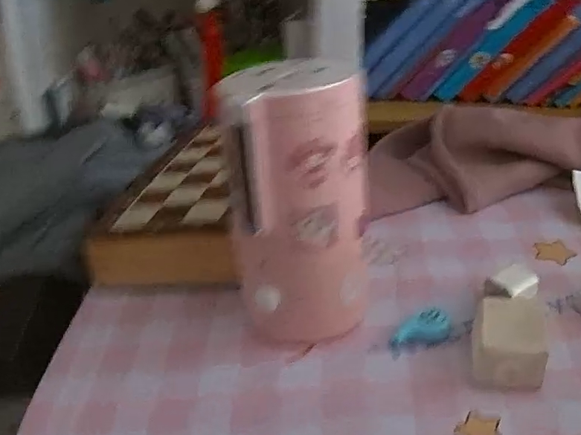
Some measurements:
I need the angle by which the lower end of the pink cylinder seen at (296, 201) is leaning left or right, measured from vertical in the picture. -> right by 2°
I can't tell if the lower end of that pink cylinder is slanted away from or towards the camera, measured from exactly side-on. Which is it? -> away from the camera
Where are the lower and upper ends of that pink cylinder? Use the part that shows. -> (306, 344) and (294, 59)
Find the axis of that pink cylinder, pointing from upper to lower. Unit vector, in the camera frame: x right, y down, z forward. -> [0.07, 0.89, 0.44]
